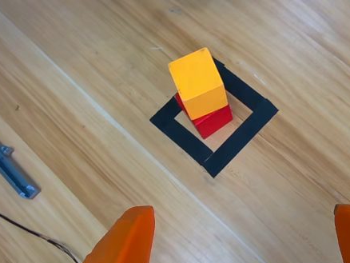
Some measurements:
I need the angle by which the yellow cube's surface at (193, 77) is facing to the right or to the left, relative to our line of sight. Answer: 14° left
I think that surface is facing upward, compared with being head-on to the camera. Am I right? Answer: yes
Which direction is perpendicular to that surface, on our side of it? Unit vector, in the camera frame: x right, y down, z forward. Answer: [-0.26, -0.36, -0.90]
